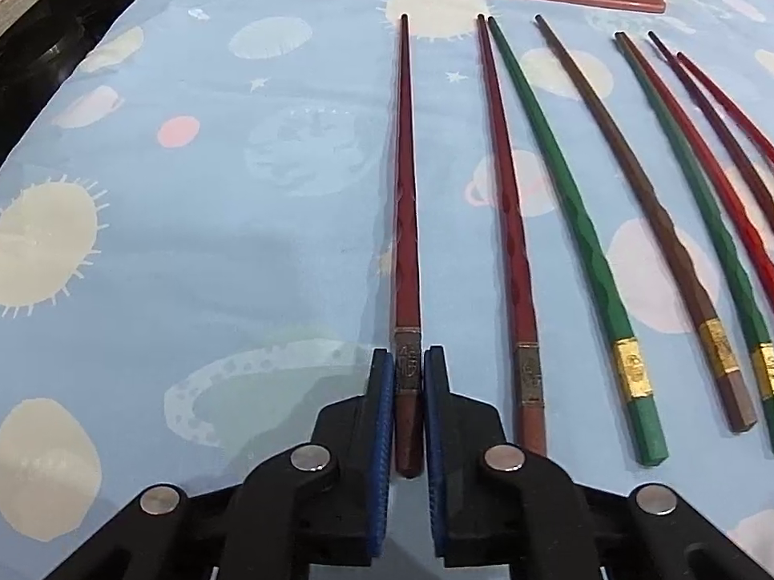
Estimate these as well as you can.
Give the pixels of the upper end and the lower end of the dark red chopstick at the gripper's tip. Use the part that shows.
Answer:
(403,14) and (409,478)
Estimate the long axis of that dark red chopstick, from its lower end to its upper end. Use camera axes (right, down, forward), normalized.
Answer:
(0.01, -0.83, 0.55)
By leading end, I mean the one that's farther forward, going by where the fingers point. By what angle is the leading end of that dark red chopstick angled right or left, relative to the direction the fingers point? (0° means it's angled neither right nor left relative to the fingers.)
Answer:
Left by 1 degree.
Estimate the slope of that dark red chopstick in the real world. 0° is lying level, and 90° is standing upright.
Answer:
2 degrees.
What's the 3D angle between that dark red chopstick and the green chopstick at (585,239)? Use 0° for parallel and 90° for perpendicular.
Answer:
5 degrees.
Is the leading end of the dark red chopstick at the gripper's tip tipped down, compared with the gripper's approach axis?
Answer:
No.
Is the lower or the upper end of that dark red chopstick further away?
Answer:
Upper.
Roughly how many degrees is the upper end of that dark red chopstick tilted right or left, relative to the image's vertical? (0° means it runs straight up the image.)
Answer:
Left by 1 degree.
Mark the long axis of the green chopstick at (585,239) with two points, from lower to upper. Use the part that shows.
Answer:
(655,465) and (490,20)
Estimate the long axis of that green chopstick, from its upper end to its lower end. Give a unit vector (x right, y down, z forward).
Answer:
(0.07, 0.85, -0.52)
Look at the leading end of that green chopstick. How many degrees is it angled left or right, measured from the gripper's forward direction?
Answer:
Left by 7 degrees.
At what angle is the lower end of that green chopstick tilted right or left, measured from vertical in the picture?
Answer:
Right by 20 degrees.
